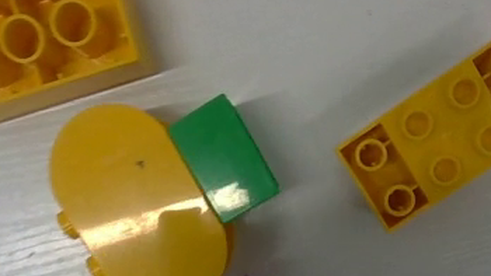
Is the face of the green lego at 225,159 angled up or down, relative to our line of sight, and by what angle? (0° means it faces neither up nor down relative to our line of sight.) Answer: Up by 1 degree.
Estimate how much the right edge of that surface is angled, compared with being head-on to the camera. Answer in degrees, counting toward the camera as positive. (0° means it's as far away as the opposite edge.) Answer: 8
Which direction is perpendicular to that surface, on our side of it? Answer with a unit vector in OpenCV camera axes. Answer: [-0.10, -0.05, -0.99]
